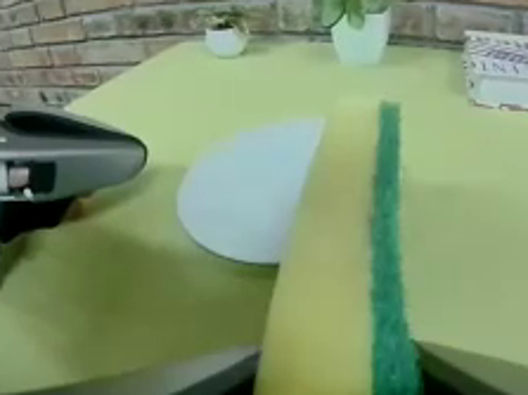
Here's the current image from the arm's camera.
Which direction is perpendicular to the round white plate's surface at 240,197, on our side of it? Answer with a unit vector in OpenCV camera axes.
x=-0.07, y=-0.76, z=-0.64
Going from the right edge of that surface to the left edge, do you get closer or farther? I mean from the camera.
farther
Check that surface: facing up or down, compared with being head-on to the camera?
up
